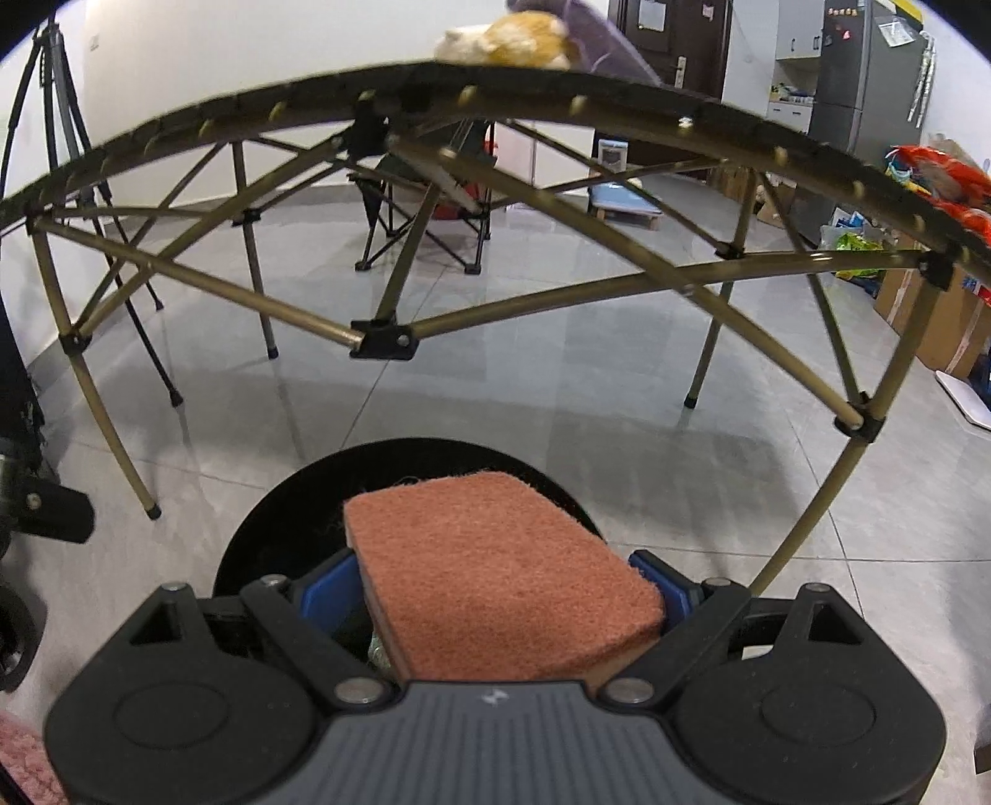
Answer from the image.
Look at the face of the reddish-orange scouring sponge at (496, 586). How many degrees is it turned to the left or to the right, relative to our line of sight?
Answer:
to the left by 1°
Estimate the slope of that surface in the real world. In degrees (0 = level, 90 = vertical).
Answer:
20°
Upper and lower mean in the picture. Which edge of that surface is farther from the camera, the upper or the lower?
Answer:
the upper edge
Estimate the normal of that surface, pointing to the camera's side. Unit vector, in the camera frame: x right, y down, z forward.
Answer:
x=-0.01, y=-0.95, z=-0.32
